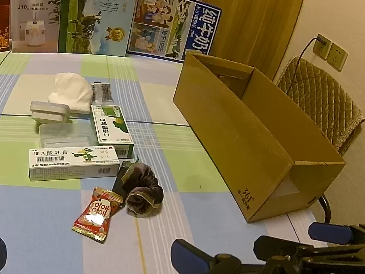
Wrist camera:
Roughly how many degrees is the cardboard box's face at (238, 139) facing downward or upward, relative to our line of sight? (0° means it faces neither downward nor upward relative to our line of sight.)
1° down
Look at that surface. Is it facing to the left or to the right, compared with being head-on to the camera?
left
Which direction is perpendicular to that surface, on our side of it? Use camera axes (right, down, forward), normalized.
x=-0.86, y=0.03, z=-0.50
